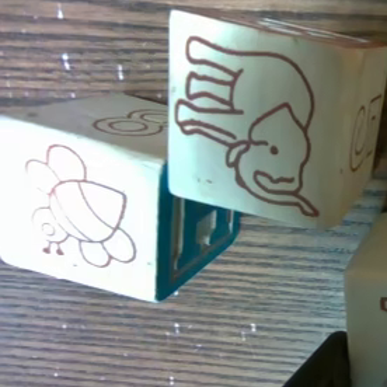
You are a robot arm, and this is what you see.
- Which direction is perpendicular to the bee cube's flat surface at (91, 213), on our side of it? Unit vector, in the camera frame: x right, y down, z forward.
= (-0.53, 0.31, -0.79)
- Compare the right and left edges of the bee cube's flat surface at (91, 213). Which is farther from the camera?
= The left edge
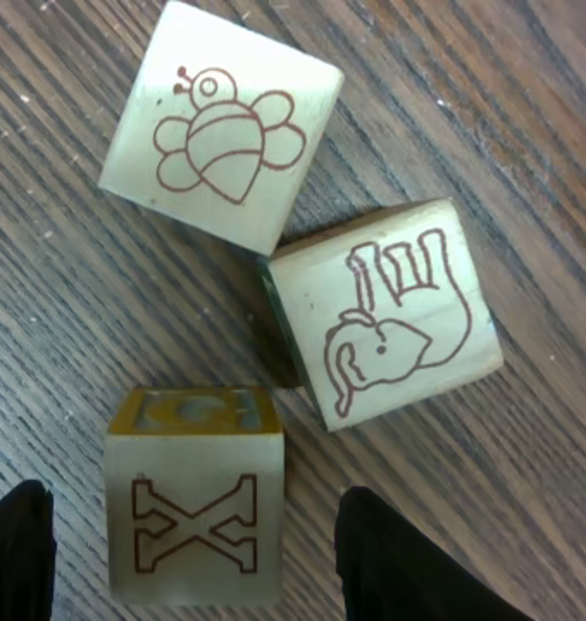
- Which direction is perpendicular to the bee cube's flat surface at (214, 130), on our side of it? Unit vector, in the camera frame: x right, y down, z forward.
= (0.13, 0.11, -0.99)
